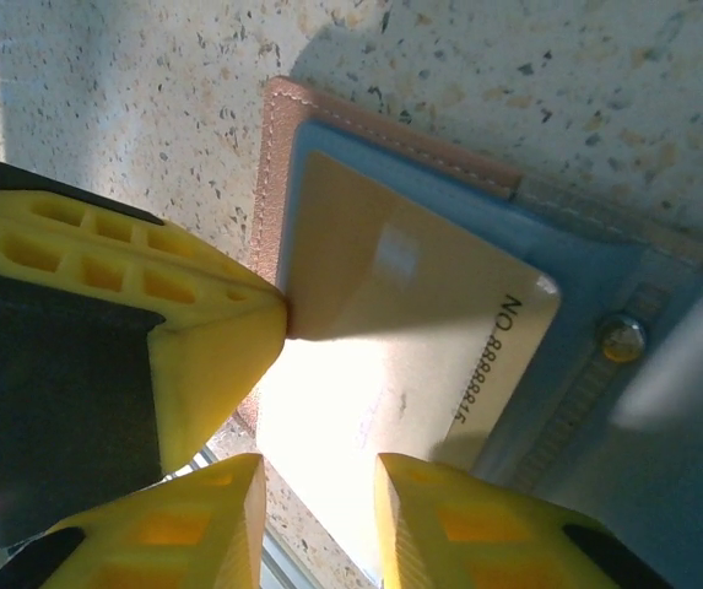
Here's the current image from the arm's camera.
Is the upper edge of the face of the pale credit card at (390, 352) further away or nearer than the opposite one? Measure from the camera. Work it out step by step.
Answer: Normal (right, down, forward): x=-0.71, y=0.23, z=-0.67
Result: Nearer.
